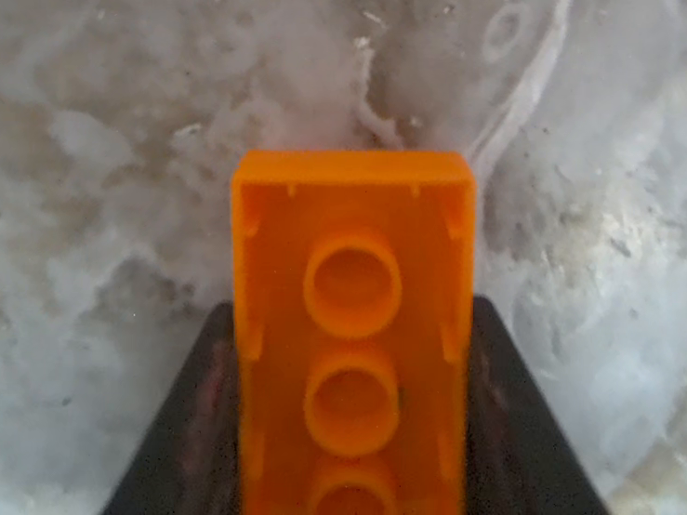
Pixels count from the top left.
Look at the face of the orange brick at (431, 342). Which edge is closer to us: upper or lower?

Upper.

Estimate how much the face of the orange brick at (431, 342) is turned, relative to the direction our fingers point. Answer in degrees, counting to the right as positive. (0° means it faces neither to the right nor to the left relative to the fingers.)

-5

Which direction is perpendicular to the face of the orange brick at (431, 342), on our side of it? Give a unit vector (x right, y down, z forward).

x=-0.07, y=0.36, z=-0.93

